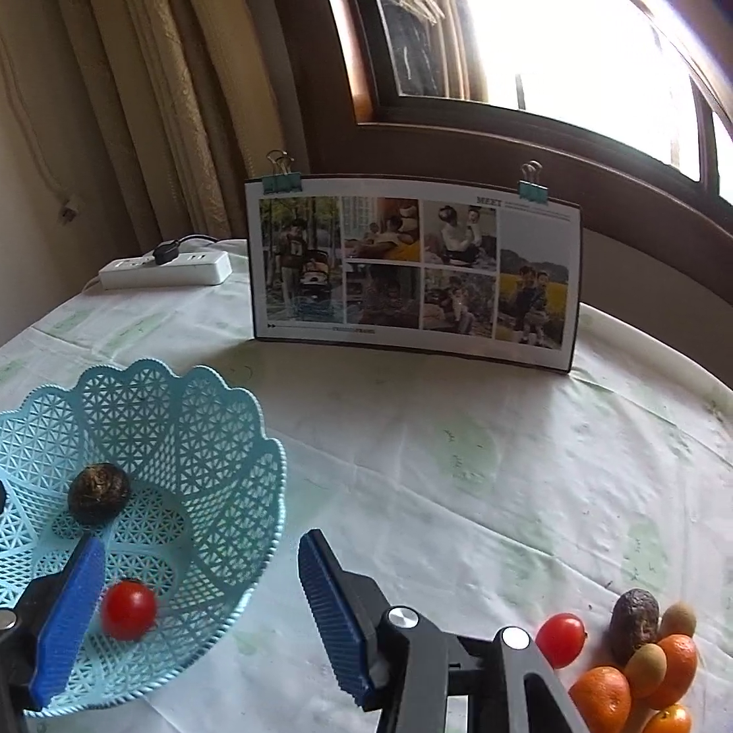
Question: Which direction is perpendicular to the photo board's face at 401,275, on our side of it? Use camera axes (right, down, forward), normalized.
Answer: x=-0.06, y=0.30, z=-0.95

